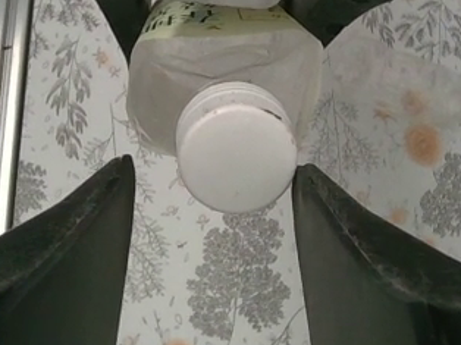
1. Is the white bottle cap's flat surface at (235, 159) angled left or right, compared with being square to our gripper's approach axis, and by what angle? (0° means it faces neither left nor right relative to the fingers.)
4 deg right
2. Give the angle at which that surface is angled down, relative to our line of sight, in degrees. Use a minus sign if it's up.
25
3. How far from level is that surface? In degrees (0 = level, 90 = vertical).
36 deg
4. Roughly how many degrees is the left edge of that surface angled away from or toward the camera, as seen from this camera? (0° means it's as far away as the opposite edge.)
5 deg toward the camera
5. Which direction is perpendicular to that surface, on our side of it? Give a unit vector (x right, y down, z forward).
[0.07, 0.44, -0.89]
